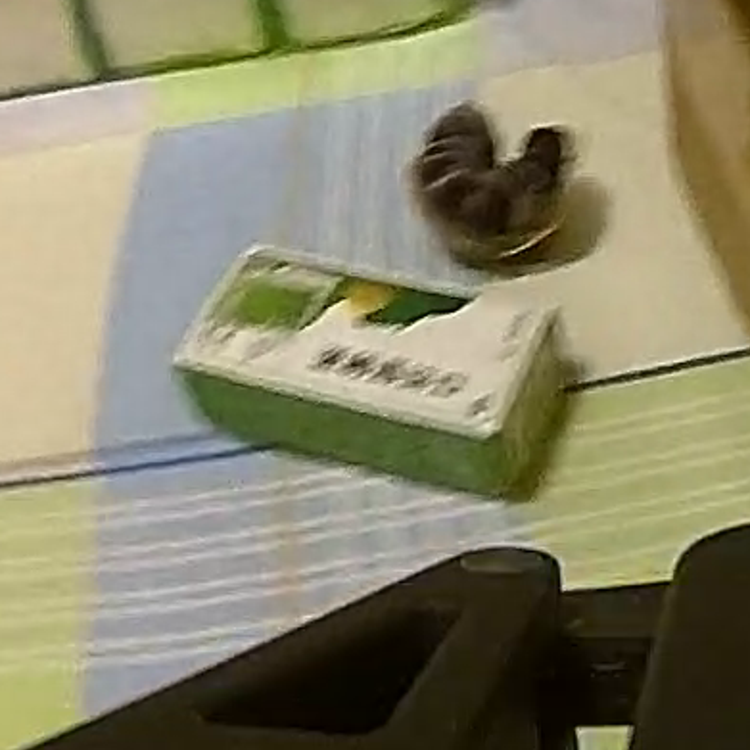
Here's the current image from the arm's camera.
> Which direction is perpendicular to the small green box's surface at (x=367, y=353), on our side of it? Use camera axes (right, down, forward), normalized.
[-0.20, -0.68, -0.71]
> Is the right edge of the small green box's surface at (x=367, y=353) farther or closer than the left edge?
closer
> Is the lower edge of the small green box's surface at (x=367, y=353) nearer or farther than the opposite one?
nearer
